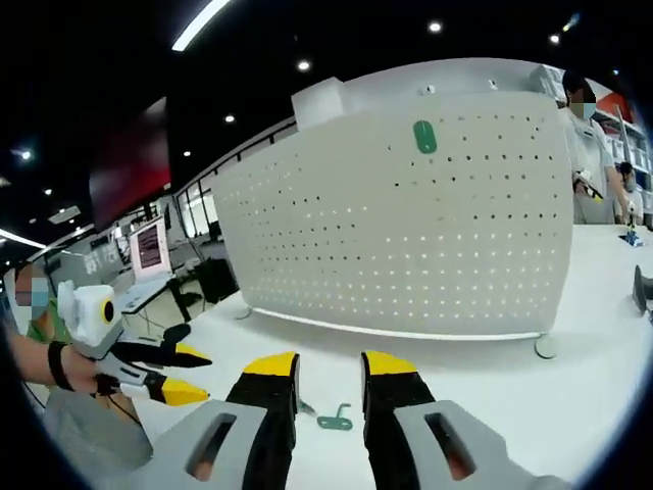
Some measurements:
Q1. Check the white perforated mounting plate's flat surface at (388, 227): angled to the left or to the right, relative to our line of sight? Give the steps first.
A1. Normal (right, down, forward): (-0.50, 0.32, -0.81)
Result: to the left

